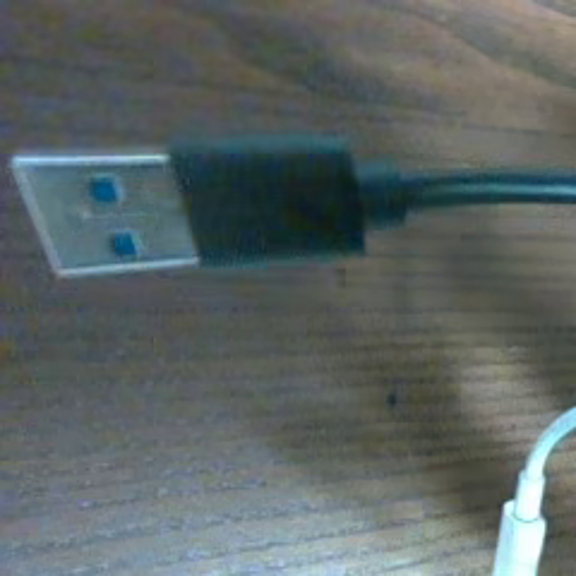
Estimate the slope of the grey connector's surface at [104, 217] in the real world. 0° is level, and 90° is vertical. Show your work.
Normal (right, down, forward): x=0.11, y=-0.07, z=-0.99
Up: x=0.16, y=-0.15, z=-0.98
Result: 5°
